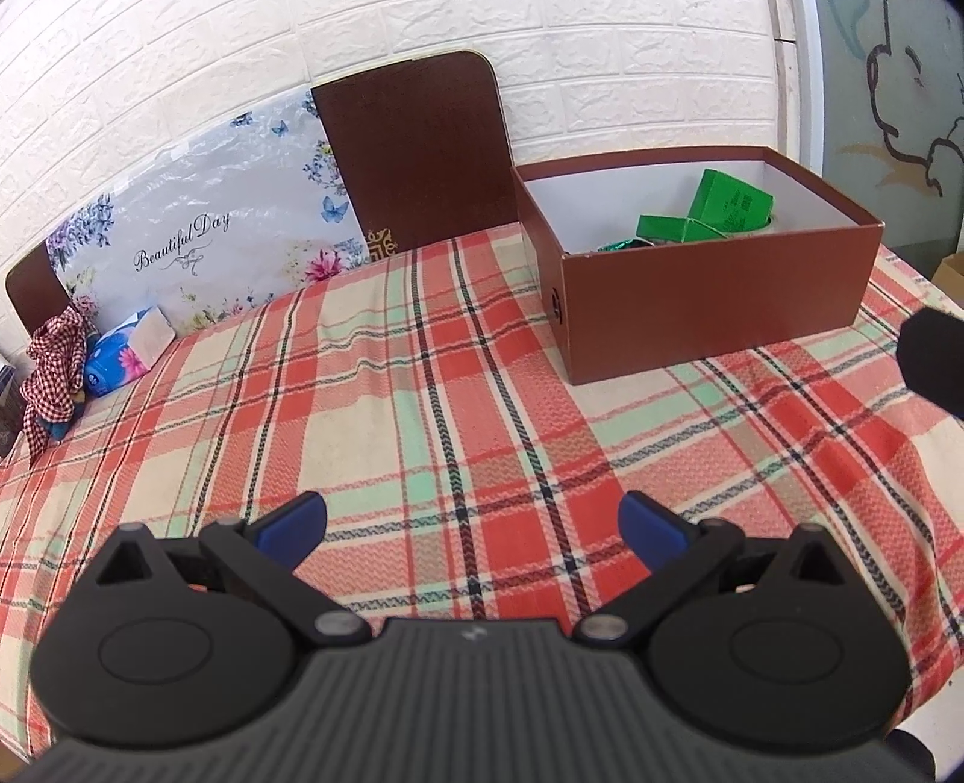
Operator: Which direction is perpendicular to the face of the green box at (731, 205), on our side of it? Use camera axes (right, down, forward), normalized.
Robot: (-0.47, 0.21, -0.85)
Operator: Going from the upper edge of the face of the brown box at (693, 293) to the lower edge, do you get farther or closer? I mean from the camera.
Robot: farther
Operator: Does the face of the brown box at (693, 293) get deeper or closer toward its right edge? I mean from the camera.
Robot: deeper
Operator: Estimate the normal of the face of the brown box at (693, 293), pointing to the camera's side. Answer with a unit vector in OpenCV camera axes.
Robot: (0.09, 0.73, -0.68)
